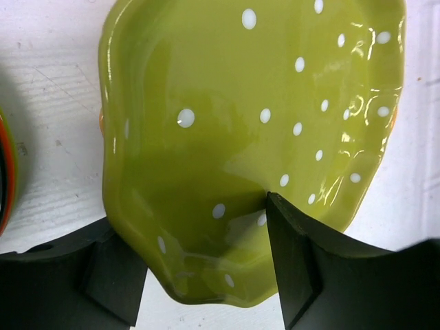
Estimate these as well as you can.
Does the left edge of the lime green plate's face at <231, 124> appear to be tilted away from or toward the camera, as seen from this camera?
Toward the camera.
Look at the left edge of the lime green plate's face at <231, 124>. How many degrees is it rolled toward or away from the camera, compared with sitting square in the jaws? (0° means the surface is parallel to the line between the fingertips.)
33 degrees toward the camera.
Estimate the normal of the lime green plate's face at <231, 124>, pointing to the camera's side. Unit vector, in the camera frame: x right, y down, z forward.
x=0.54, y=0.15, z=-0.83
